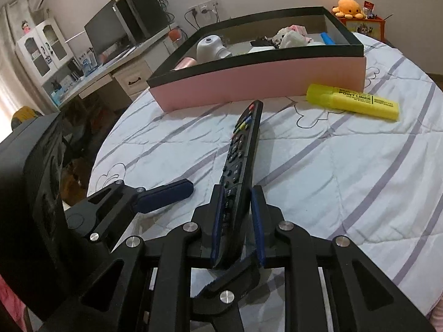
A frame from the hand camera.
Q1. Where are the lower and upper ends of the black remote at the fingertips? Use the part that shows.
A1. 225,268 and 250,99

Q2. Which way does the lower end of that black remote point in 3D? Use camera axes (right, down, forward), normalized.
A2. x=-0.18, y=0.81, z=-0.57

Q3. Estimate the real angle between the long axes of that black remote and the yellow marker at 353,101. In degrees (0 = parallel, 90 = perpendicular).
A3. 65 degrees.

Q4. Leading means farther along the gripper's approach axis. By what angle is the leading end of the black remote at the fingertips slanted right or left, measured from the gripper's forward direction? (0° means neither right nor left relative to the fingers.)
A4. Right by 9 degrees.

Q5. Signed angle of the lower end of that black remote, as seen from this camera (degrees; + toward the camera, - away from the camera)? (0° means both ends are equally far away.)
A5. 38

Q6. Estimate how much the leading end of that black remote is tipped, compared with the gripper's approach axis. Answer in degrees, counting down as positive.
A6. -33

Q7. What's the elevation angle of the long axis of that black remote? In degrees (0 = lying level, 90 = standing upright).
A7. 3 degrees.

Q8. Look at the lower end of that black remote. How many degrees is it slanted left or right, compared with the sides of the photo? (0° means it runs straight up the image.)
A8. Left by 8 degrees.

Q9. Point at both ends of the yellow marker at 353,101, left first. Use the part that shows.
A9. 306,92 and 399,113

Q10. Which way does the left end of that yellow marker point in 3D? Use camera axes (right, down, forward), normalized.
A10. x=-0.77, y=-0.31, z=0.56

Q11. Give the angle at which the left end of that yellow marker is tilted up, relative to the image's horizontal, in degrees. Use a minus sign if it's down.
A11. 13

